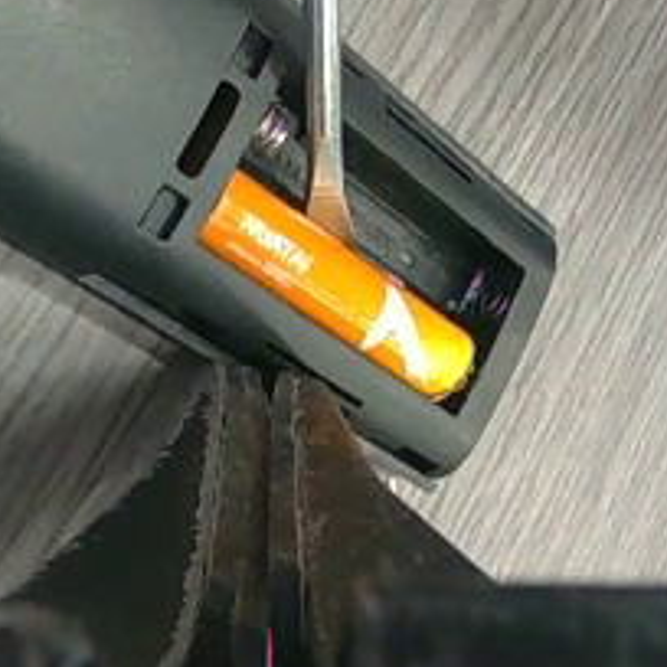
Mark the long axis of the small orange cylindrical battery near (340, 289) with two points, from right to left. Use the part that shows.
(467, 378) and (214, 202)
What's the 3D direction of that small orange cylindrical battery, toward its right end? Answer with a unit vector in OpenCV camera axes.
[0.67, 0.44, 0.60]
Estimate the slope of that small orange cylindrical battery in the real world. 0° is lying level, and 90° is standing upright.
1°
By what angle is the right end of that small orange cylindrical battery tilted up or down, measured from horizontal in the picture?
down by 35°
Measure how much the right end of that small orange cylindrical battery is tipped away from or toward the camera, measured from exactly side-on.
away by 36°
